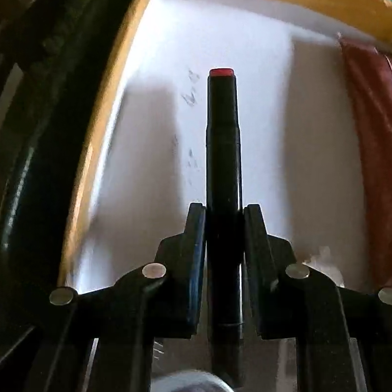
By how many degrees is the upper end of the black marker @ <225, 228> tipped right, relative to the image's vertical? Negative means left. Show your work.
Ends: upper <222, 68>; lower <228, 385>
Result: -1
